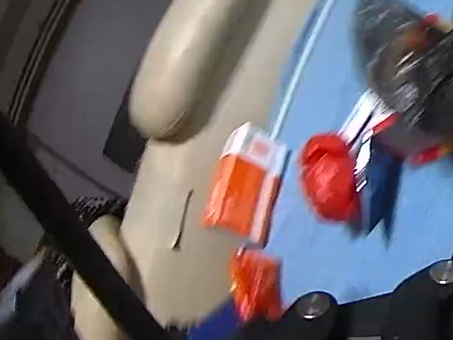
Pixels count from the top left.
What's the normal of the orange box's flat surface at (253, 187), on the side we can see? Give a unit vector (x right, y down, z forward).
(0.28, -0.17, -0.95)
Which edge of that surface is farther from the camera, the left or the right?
The right edge
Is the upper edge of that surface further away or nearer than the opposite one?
Further away
